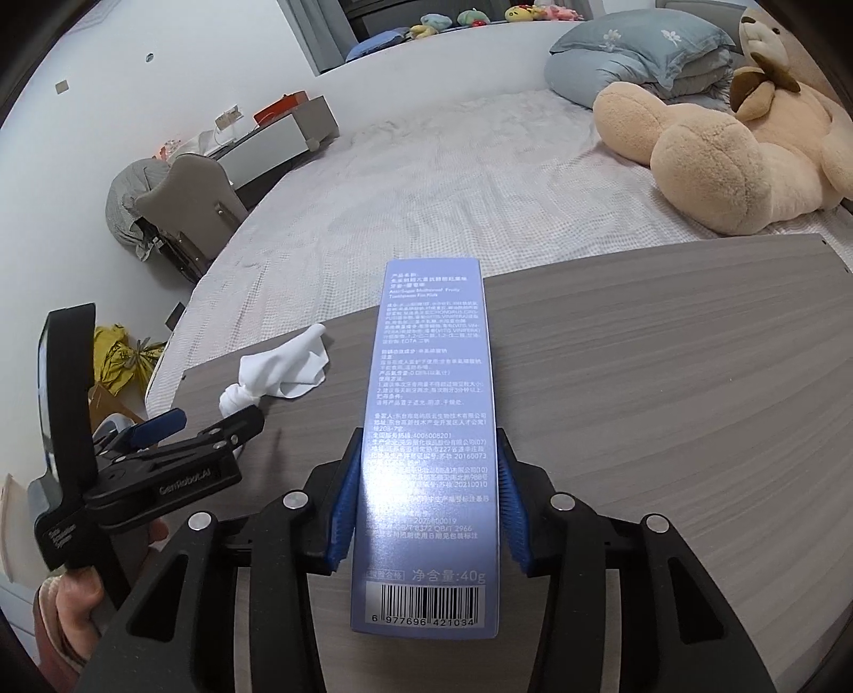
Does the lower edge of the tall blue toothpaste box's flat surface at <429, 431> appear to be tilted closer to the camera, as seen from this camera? Yes
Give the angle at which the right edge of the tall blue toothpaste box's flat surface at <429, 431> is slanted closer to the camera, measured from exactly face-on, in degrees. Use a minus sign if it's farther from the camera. 6
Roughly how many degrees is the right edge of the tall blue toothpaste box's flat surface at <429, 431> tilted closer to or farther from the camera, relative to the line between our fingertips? 6° closer
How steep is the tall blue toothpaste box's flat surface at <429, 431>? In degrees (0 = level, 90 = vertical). 12°
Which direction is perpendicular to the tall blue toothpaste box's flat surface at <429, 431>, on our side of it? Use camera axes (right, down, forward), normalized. [-0.11, -0.55, -0.83]
